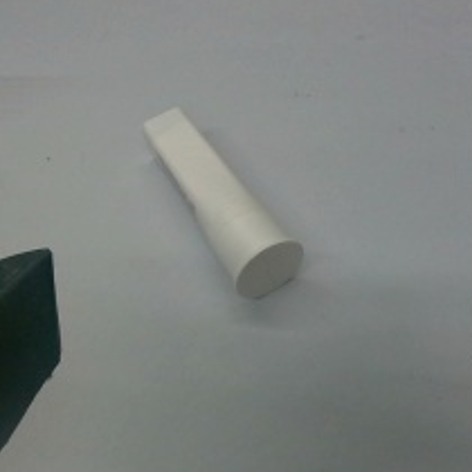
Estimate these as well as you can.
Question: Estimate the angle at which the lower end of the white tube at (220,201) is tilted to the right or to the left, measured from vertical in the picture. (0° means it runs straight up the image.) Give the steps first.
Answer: Ends: lower (281,287); upper (158,112)
Result: 35° right

